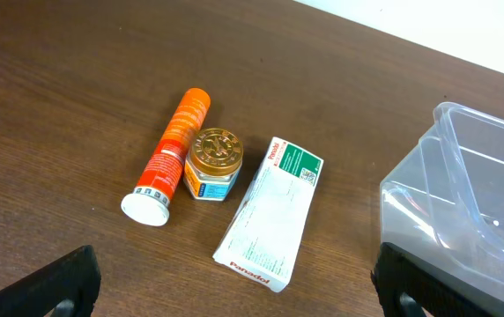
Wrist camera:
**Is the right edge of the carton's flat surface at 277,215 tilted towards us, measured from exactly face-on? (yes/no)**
No.

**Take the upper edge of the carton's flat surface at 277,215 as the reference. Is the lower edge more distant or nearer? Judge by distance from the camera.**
Nearer.

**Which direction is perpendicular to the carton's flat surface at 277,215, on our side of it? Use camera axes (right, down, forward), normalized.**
[0.24, -0.58, -0.78]

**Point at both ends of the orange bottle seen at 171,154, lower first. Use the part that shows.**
139,222 and 201,89

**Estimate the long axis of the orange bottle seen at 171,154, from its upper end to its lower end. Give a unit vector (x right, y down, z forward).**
[-0.15, 0.73, -0.67]

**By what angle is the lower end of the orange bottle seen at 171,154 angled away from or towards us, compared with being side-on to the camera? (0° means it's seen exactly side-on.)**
41 degrees towards.

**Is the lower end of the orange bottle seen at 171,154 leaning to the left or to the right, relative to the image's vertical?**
Left.

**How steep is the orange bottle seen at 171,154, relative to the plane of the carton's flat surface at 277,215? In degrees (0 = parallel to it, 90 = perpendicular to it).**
4 degrees.

